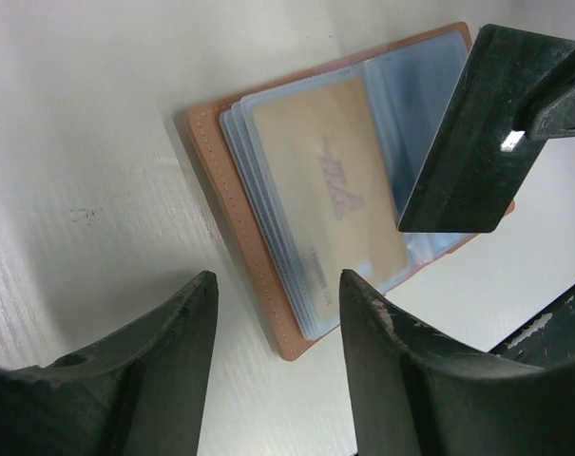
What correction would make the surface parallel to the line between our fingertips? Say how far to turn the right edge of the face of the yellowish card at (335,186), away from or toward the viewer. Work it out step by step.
Normal (right, down, forward): (0.51, 0.03, -0.86)
Line between the fingertips: (1.00, -0.01, 0.01)
Result: turn it 30° toward the viewer
